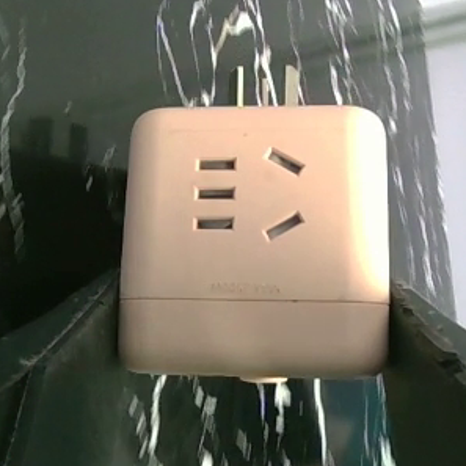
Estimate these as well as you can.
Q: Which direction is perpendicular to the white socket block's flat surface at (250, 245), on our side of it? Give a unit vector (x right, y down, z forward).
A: x=-0.09, y=-0.22, z=-0.97
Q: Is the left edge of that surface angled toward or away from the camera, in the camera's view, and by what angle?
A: 4° away.
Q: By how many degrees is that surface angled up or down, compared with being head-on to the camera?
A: 12° up.
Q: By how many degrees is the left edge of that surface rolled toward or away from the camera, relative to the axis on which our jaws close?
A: 3° away.
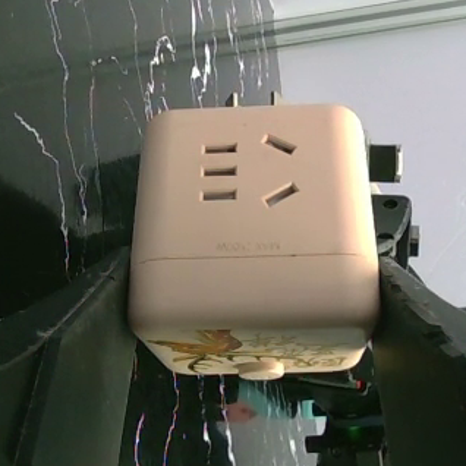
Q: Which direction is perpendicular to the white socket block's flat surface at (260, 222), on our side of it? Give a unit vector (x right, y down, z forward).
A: x=-0.06, y=-0.36, z=-0.93
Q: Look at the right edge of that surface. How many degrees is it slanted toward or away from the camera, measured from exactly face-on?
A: 1° toward.
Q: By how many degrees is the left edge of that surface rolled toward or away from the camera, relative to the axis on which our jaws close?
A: 1° away.
